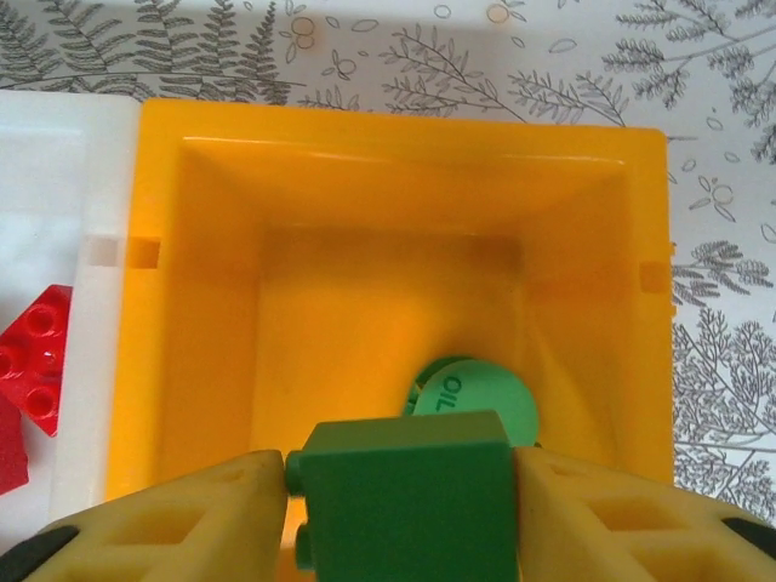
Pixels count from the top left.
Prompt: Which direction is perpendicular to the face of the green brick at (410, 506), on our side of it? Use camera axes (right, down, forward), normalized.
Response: x=-0.07, y=0.08, z=-0.99

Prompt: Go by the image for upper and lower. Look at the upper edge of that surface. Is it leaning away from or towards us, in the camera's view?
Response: Towards.

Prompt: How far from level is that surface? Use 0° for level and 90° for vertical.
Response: 12°.

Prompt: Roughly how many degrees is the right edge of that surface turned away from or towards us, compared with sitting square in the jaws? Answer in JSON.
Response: {"direction": "towards", "degrees": 4}

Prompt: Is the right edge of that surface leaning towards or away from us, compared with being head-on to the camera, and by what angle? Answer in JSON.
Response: {"direction": "towards", "degrees": 2}

